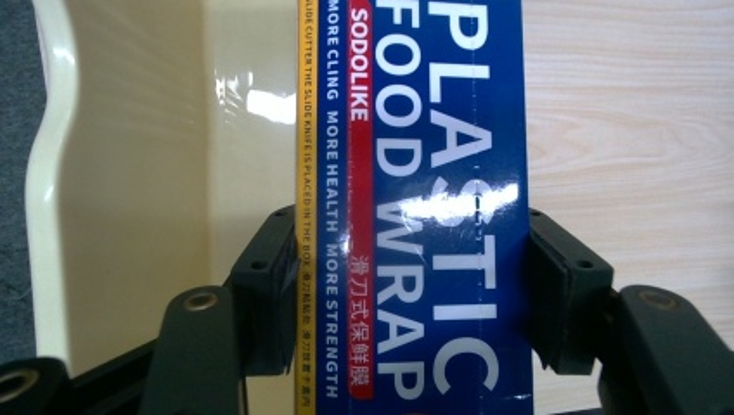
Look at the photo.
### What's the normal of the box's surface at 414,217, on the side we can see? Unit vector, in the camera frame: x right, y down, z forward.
[0.06, -0.09, -0.99]

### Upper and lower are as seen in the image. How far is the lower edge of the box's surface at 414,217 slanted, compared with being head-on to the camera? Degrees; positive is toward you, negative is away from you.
4

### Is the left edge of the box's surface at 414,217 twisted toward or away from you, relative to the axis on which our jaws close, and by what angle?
toward me by 4°

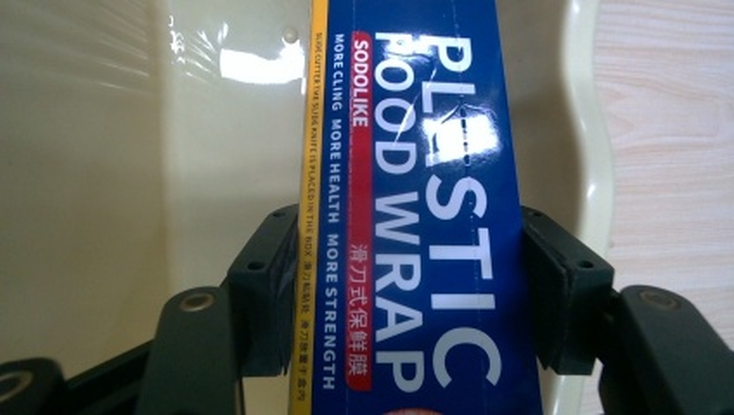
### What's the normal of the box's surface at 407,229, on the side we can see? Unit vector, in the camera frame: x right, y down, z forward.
[0.07, -0.22, -0.97]

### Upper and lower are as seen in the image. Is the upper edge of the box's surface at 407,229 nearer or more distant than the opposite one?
more distant

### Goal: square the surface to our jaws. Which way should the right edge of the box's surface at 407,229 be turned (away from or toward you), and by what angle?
turn it toward me by 4°

